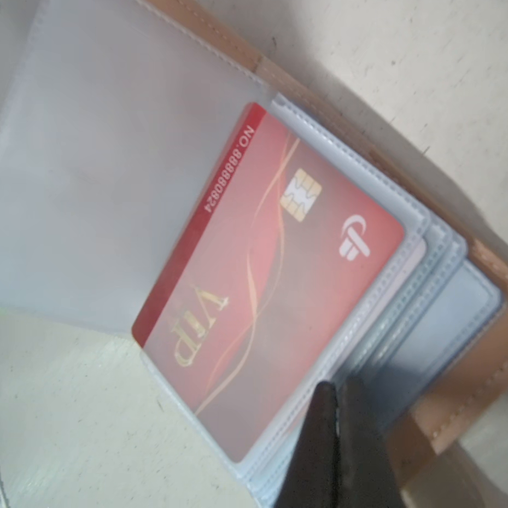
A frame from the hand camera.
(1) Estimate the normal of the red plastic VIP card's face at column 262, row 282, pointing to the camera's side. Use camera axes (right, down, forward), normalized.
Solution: (-0.57, 0.12, -0.81)
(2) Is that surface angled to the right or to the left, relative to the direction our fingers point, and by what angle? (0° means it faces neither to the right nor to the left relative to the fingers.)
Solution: 30° to the left.
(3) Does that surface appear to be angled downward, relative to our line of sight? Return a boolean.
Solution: True
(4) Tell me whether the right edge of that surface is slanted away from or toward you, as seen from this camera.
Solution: Toward me.
